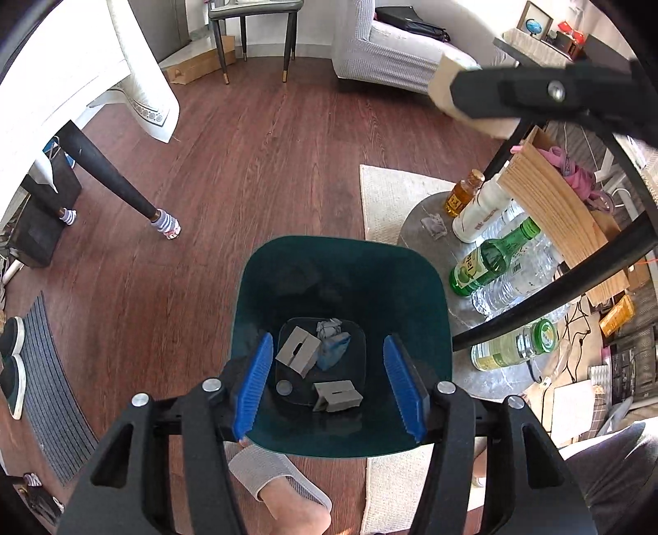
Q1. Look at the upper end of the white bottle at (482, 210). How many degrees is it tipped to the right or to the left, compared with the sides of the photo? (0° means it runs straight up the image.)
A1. 40° to the right

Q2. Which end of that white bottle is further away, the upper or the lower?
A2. The lower end

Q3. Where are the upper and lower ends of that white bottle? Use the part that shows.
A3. (505, 182) and (458, 238)

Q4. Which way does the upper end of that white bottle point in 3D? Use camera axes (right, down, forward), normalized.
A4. x=0.13, y=-0.47, z=-0.87

